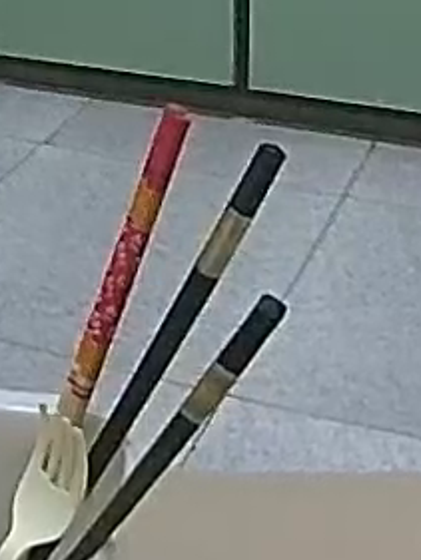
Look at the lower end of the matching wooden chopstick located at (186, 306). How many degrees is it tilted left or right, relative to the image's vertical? Left by 30°.
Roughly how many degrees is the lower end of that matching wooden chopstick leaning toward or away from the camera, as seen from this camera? Away by 19°.
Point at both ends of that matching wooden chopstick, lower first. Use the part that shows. (92, 467) and (277, 143)
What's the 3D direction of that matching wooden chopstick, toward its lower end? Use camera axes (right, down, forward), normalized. x=-0.47, y=0.83, z=0.30
